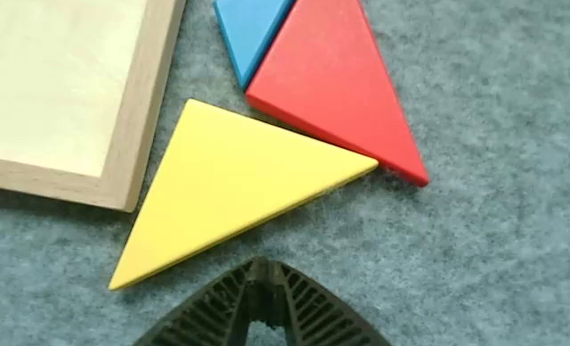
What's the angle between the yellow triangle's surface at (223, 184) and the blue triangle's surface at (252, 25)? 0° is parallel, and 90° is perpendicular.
1°.
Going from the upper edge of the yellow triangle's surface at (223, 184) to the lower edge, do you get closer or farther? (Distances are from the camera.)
Closer.
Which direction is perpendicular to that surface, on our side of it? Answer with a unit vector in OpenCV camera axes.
(-0.03, -0.21, -0.98)
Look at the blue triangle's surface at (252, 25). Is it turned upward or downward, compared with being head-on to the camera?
Upward.
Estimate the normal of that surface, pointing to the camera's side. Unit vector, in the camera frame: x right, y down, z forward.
(-0.02, -0.20, -0.98)
